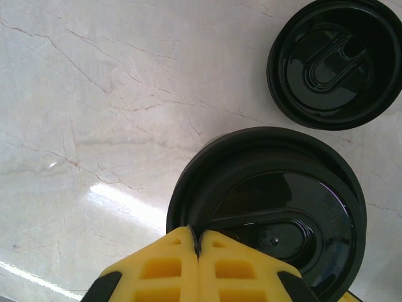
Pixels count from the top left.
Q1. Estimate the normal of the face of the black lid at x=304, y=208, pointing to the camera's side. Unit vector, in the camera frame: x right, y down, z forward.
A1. (0.06, 0.21, -0.98)

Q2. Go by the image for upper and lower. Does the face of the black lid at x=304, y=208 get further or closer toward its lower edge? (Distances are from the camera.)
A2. Further.

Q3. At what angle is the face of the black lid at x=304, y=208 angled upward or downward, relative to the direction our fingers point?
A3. Up by 14 deg.

